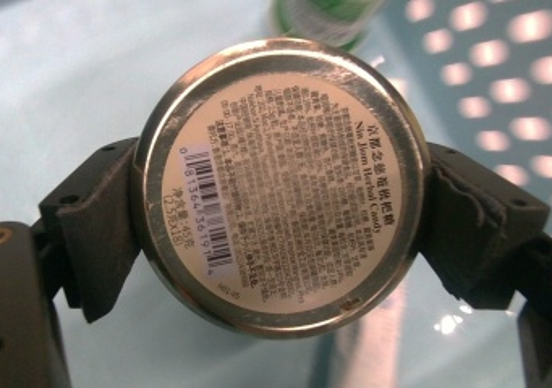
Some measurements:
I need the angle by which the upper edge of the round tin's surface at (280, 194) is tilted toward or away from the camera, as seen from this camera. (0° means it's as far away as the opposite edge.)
Toward by 6°.
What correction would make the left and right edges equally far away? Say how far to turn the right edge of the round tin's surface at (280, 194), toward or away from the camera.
Turn it toward the camera by 7°.
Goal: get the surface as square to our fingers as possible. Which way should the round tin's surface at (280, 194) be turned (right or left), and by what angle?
Turn it left by 2°.
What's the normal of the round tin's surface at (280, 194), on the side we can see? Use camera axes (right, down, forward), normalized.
x=0.11, y=0.11, z=-0.99
